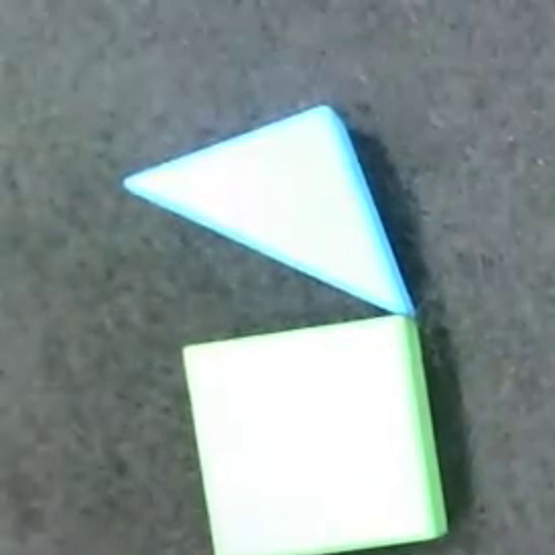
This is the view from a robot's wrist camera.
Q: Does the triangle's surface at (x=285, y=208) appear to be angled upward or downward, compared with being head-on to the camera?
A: Up.
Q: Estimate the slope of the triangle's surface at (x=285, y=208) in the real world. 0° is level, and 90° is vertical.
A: 3°.
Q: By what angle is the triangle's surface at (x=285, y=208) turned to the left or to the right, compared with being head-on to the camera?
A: 20° left.
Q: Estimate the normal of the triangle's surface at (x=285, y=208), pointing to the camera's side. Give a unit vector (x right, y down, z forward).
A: x=-0.35, y=-0.13, z=-0.93
